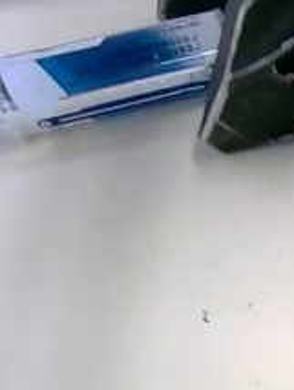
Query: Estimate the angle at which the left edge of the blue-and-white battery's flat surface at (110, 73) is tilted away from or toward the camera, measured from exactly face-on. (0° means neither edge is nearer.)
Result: away by 21 deg
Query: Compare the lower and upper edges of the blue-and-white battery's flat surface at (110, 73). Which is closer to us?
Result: upper
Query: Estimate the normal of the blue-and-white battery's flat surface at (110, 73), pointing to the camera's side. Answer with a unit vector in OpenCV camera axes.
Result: (-0.33, 0.28, -0.90)
